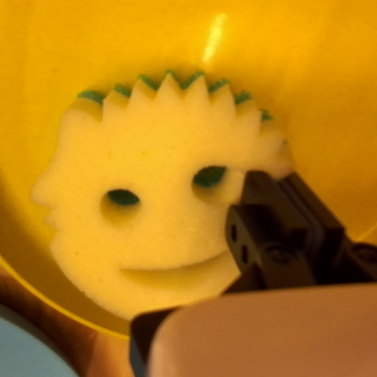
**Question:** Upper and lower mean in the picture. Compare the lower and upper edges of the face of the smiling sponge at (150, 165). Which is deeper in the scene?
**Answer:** lower

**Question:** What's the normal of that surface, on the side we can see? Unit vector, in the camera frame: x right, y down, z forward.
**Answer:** (0.12, 0.36, -0.93)

